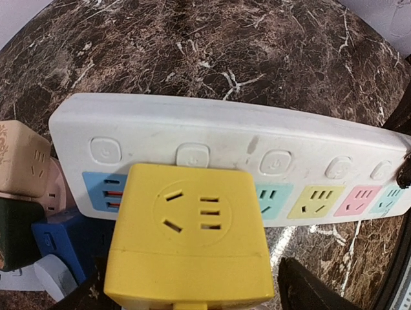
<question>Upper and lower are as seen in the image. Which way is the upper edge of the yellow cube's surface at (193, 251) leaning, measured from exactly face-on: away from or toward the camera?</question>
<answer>away</answer>
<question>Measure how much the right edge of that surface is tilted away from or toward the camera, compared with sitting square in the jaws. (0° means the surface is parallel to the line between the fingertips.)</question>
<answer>away by 10 degrees</answer>
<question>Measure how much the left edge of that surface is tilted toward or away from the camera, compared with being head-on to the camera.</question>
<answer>toward by 8 degrees</answer>
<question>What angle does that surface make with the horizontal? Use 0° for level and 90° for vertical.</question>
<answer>33 degrees</answer>
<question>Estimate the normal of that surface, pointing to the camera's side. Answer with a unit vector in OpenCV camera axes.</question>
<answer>(0.16, -0.74, -0.65)</answer>
